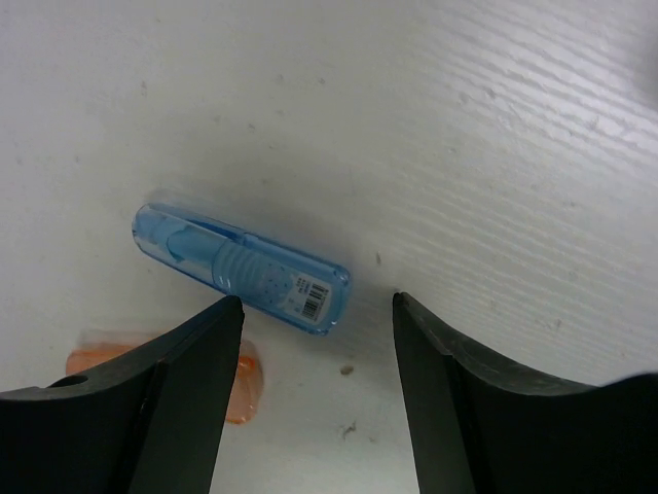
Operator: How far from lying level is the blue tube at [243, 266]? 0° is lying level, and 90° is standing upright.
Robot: 3 degrees
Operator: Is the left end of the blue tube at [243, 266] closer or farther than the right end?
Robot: farther
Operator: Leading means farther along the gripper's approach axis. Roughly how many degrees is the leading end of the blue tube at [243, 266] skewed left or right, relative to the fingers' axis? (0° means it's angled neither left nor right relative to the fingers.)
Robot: left by 68 degrees
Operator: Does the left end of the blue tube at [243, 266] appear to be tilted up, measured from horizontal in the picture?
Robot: yes
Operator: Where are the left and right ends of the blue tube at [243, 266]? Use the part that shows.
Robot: [133, 218] and [344, 310]
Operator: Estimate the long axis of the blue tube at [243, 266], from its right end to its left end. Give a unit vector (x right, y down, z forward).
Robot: (-0.92, -0.38, 0.11)
